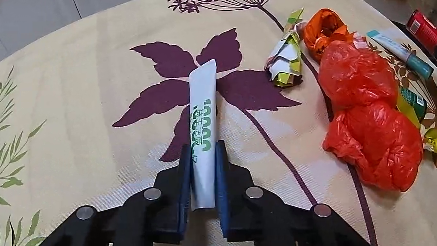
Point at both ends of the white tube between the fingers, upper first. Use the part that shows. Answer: <203, 59> and <203, 209>
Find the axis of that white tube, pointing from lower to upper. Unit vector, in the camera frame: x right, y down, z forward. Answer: (-0.04, -0.87, 0.50)
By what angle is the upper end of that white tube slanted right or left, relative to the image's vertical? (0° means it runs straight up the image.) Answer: 0°
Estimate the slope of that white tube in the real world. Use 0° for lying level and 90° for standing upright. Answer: 1°
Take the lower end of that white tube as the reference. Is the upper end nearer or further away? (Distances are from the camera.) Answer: further away
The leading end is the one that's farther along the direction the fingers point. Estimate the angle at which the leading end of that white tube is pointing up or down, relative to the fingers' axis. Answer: 38° up
